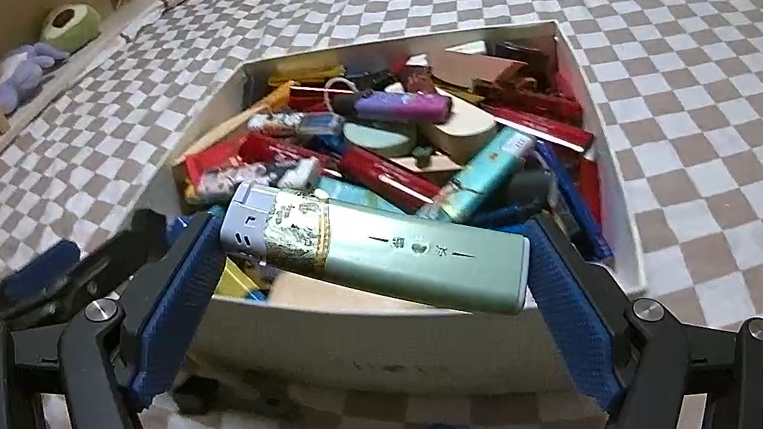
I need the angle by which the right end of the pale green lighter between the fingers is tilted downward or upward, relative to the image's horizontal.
down by 13°
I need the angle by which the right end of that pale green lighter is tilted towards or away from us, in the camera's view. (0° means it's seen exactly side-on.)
towards by 7°
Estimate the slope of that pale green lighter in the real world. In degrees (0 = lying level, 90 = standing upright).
16°
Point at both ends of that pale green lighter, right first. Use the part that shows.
(529, 283) and (226, 211)
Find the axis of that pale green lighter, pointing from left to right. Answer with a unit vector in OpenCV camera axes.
(0.97, 0.23, -0.11)
